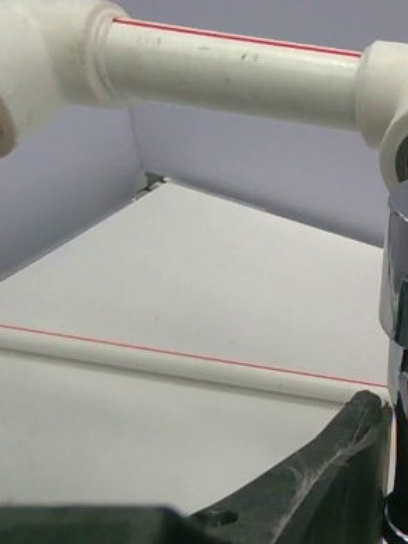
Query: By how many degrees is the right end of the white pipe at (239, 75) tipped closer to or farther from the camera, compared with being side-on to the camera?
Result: 26° closer to the camera
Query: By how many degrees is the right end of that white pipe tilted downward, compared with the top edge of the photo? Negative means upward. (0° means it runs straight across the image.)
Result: 9
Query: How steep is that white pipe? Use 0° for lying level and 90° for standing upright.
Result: 1°
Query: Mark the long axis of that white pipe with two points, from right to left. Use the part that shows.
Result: (359, 95) and (103, 53)
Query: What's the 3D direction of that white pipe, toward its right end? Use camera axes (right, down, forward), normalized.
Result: [0.88, 0.17, -0.43]
